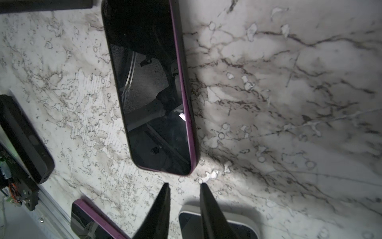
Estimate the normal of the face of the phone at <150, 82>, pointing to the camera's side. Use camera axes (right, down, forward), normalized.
(-0.35, 0.22, -0.91)

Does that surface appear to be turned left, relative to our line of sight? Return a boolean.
true

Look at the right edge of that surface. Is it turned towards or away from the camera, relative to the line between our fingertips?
towards the camera

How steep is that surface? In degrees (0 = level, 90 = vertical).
1°

